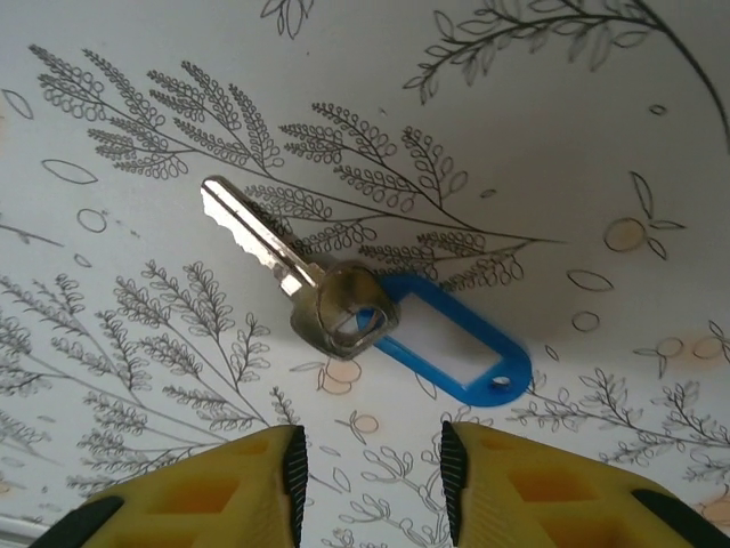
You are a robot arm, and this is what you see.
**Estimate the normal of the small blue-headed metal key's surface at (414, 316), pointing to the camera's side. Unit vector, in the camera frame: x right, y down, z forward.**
(-0.07, 0.46, -0.88)

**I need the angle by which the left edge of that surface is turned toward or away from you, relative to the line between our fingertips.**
4° away

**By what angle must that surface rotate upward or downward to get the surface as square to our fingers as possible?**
turn it 2° up

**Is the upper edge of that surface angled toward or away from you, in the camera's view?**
toward

